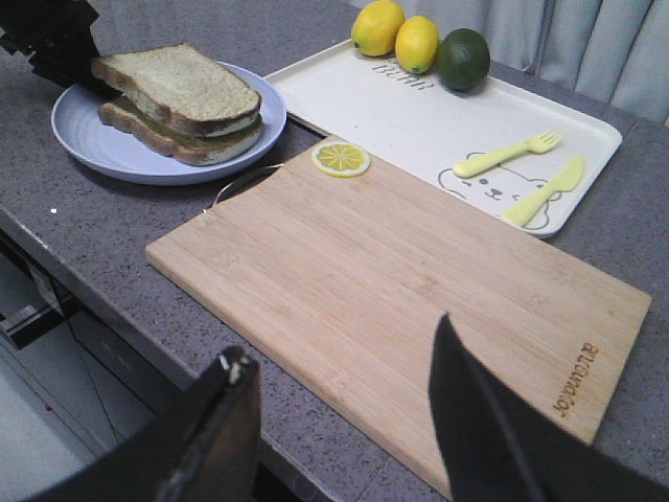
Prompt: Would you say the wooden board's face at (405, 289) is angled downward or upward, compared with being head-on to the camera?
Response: Up

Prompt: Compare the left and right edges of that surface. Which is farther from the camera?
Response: Right

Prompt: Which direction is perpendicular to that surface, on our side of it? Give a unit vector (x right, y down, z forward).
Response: (0.10, -0.70, -0.71)

